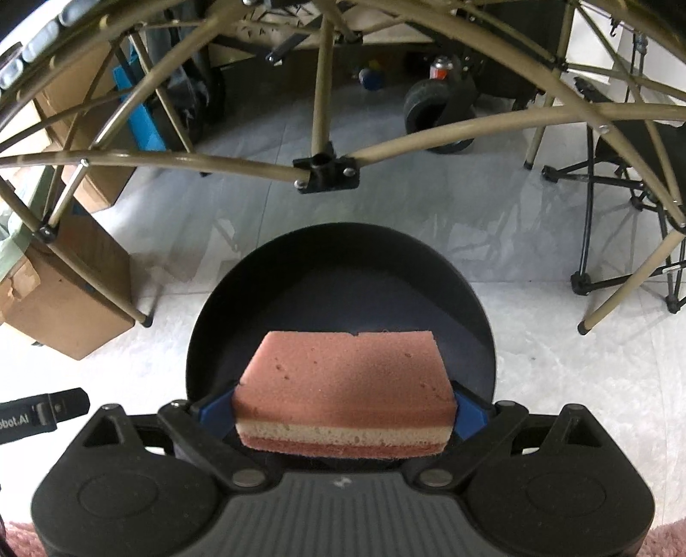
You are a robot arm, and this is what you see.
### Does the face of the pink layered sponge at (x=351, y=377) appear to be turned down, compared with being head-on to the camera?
no

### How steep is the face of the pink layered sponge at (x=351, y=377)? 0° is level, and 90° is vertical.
41°

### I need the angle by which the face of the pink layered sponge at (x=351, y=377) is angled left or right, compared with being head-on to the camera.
1° right

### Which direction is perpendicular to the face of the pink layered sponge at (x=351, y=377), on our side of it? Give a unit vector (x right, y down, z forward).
[0.00, -0.94, -0.33]

